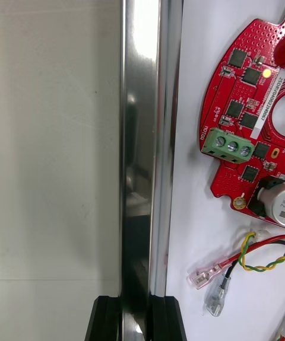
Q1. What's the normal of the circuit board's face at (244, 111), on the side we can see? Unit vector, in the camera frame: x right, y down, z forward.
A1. [-0.06, 0.15, -0.99]

